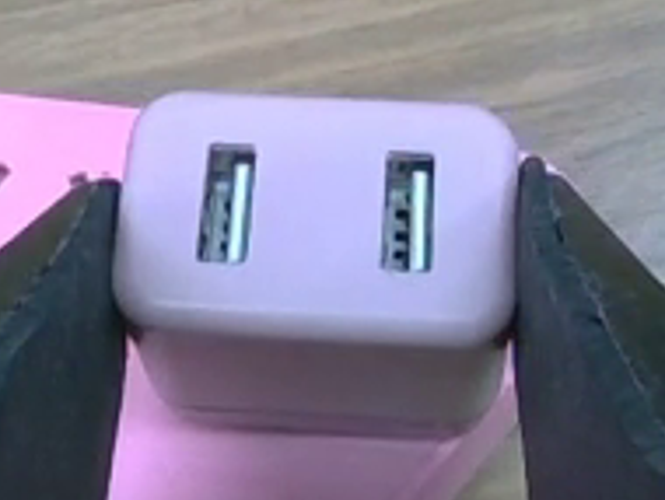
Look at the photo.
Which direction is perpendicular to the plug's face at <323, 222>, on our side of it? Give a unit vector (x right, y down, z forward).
(-0.01, -0.23, -0.97)

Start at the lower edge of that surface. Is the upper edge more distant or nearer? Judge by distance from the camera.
more distant

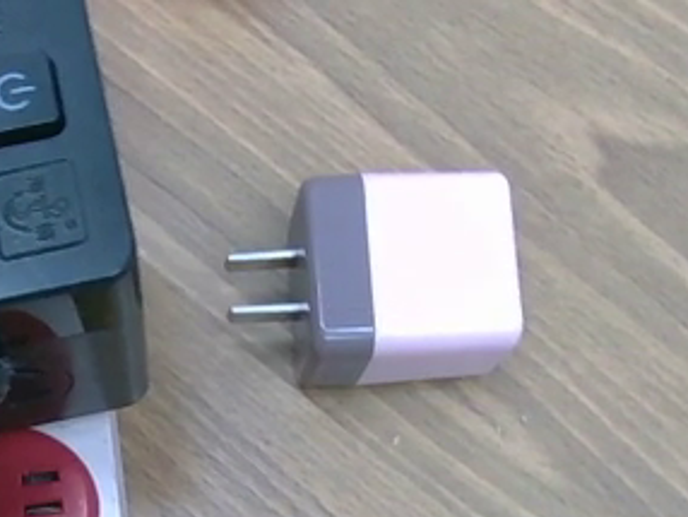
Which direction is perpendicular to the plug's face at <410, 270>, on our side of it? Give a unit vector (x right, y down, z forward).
(0.17, -0.43, -0.89)

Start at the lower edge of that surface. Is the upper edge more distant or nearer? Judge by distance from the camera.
more distant

